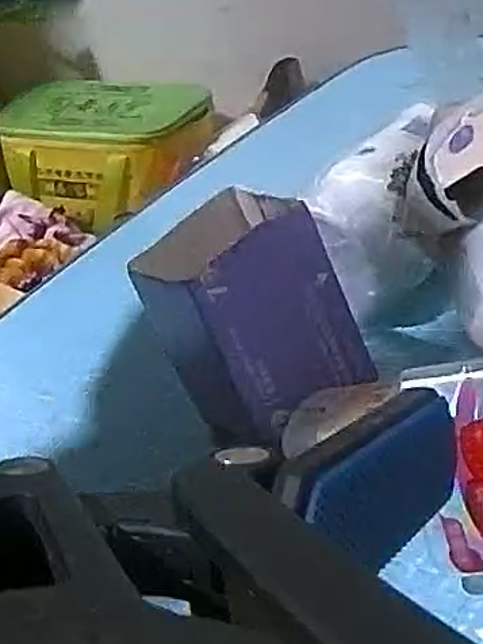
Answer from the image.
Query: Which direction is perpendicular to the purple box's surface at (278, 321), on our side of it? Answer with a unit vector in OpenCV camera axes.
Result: x=0.46, y=0.13, z=-0.88
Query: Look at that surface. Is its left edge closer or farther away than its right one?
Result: closer
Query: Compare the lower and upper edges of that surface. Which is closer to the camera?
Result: upper
